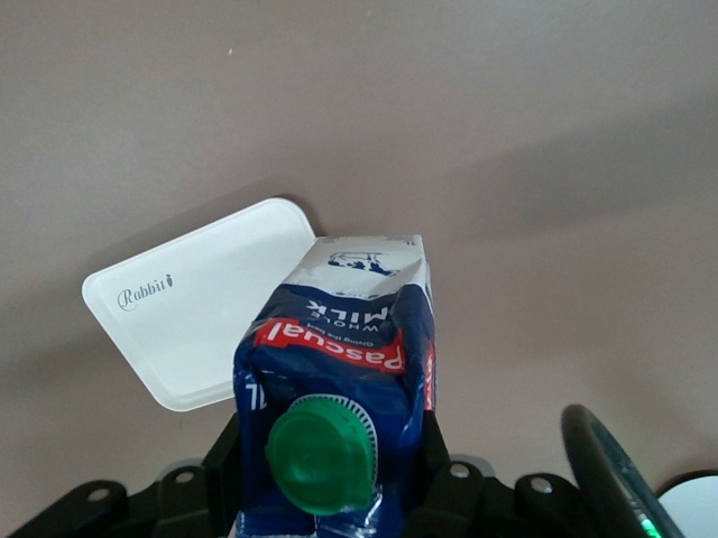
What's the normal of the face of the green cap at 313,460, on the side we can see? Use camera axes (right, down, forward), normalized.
x=-0.26, y=0.17, z=-0.95
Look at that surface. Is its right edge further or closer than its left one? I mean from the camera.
Closer.
